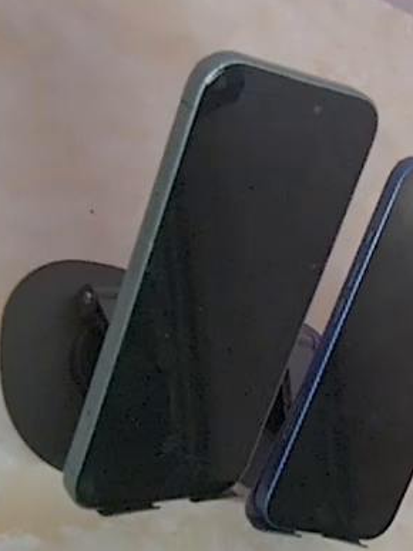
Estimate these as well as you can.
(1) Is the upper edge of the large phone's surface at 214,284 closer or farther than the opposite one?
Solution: Closer.
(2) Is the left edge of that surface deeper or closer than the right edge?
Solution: Closer.
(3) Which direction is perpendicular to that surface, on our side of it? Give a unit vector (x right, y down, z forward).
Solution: (0.49, 0.47, -0.73)
